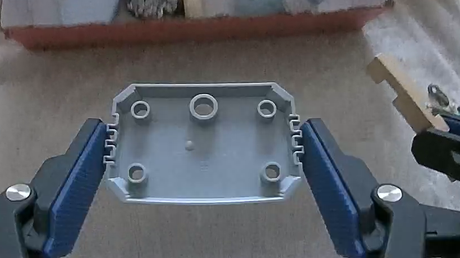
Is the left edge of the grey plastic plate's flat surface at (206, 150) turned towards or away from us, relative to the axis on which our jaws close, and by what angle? Away by 1 degree.
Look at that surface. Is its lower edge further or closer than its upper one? Closer.
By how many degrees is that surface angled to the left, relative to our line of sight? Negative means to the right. -1
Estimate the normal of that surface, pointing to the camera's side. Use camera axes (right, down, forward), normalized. [0.08, -0.25, -0.97]
